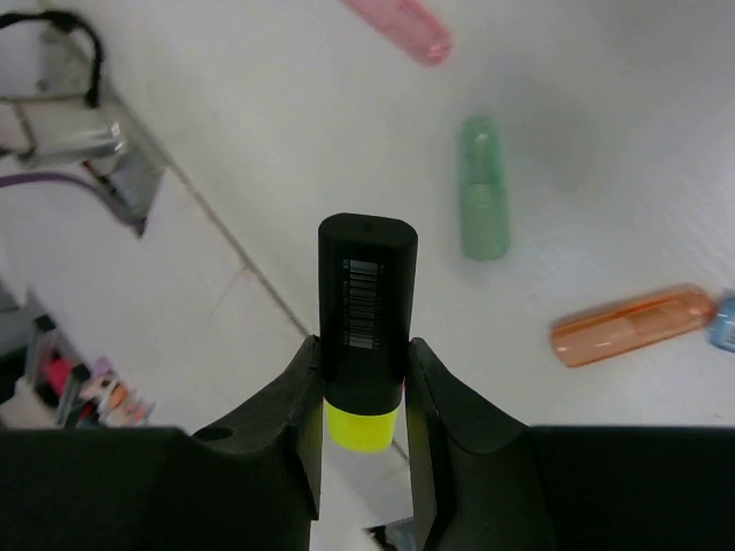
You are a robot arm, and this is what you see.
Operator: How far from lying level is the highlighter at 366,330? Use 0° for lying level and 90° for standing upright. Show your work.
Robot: Ends: lower 364,452; upper 367,214
Axis, upper to lower (right, down, forward): [-0.01, 0.80, 0.60]
Up: [-0.55, 0.35, -0.76]
Result: 10 degrees
